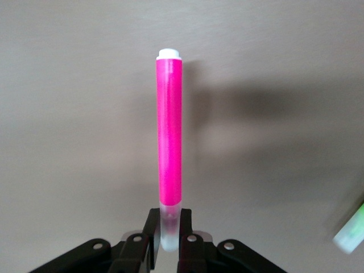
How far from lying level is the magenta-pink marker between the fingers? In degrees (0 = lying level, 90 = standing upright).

6°.

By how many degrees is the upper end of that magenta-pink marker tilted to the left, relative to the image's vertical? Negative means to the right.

1

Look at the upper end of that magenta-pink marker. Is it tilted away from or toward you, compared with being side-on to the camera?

Toward.

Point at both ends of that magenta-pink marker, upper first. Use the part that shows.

x=168, y=48 and x=170, y=251

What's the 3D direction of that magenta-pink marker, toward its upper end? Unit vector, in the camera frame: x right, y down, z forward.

[0.00, -0.96, -0.27]

